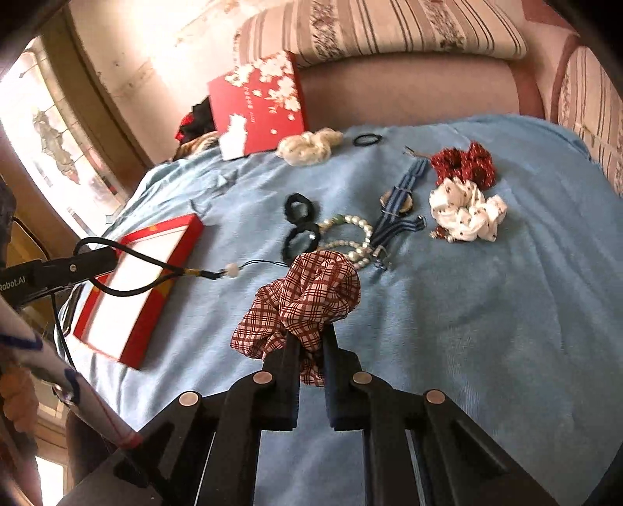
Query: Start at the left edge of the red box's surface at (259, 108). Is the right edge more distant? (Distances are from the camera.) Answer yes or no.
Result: no
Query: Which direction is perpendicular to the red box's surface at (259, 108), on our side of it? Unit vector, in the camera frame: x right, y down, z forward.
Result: x=-0.31, y=0.50, z=-0.81
